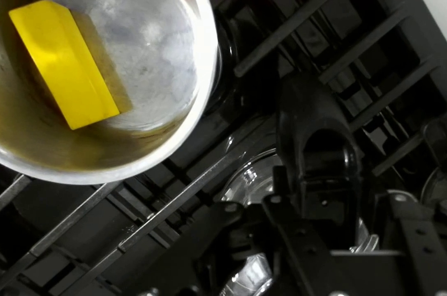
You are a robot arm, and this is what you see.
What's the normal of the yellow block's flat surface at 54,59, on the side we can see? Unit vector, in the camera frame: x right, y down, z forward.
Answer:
(0.19, 0.14, -0.97)
